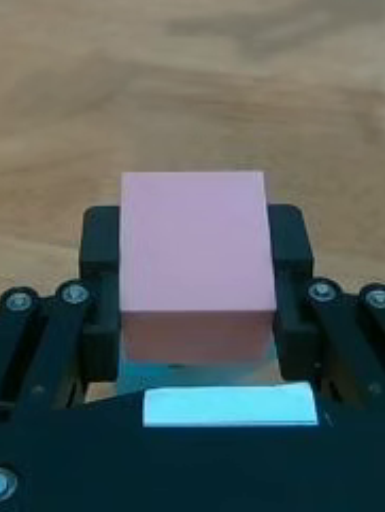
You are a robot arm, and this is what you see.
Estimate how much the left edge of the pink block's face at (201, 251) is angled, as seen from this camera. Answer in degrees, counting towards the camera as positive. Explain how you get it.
Normal (right, down, forward): x=-0.02, y=-0.52, z=-0.85
Result: -1
